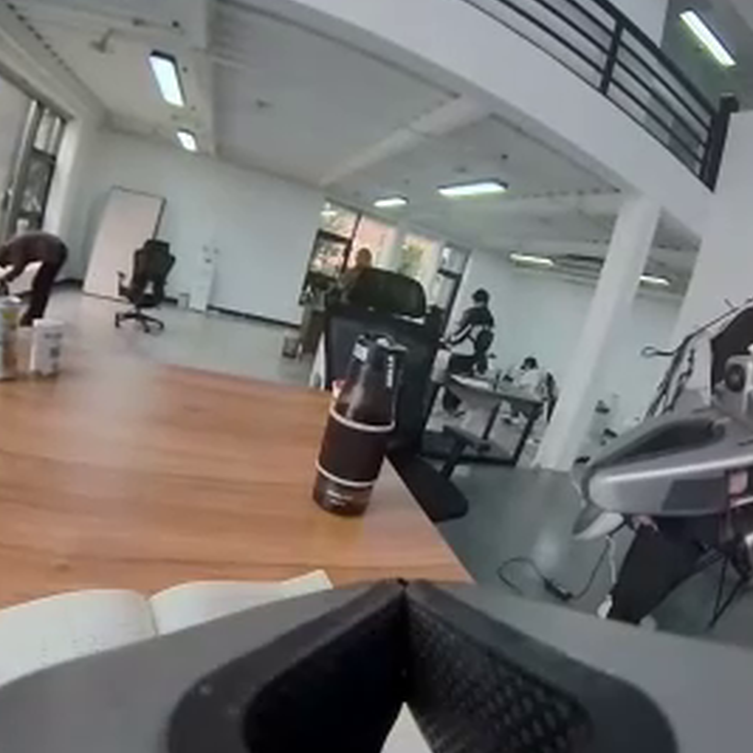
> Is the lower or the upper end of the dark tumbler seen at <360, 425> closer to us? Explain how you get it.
Ends: lower <335, 512>; upper <385, 340>
Axis, upper to lower (right, down, forward): x=-0.28, y=0.94, z=0.20
Result: Upper
